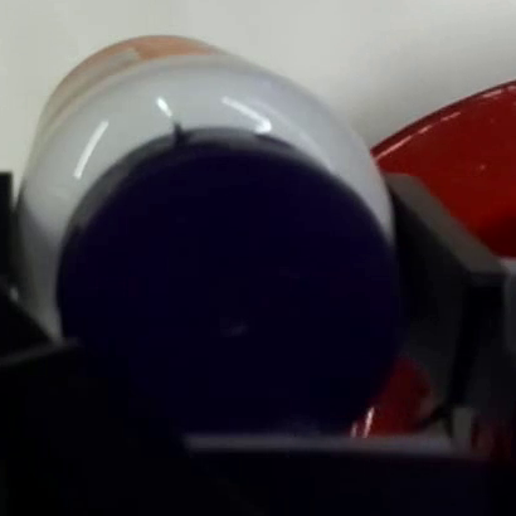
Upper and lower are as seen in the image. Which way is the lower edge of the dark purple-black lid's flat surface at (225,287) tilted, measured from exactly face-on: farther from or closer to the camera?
Farther from the camera

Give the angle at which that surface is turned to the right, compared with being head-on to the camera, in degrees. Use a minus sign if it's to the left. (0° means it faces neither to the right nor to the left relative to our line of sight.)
9

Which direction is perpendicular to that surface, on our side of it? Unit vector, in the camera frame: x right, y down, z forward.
x=0.18, y=0.25, z=-0.95

